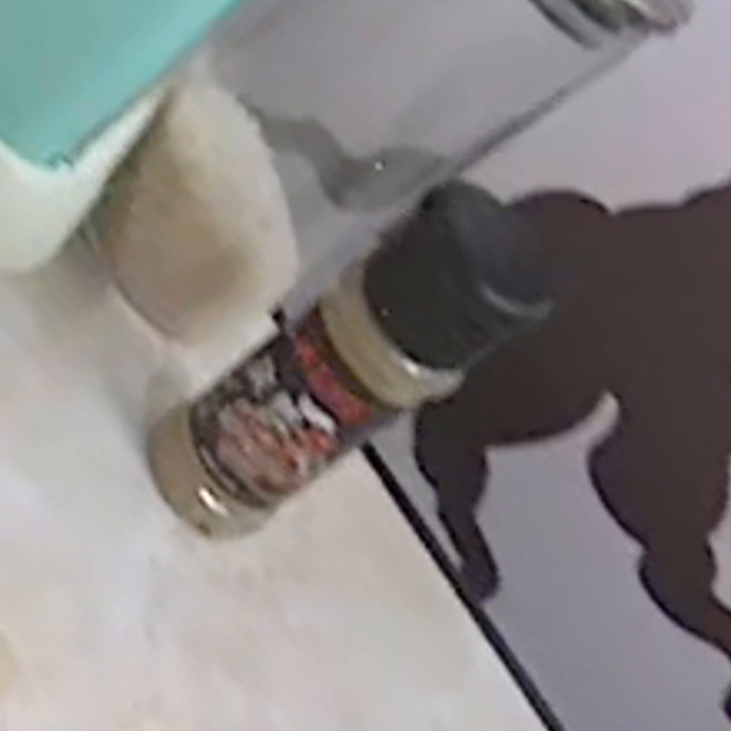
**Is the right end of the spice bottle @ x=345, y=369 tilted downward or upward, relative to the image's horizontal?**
up

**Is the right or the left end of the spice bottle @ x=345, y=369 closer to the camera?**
right

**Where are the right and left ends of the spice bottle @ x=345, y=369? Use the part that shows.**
x=532, y=230 and x=169, y=500

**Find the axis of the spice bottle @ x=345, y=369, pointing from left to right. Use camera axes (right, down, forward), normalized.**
x=0.72, y=-0.52, z=-0.47

